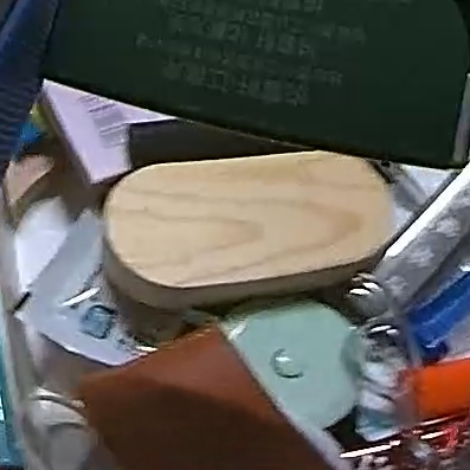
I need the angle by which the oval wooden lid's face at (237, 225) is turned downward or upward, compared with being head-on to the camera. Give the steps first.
Normal (right, down, forward): [0.22, -0.36, -0.91]
Result: upward by 22 deg
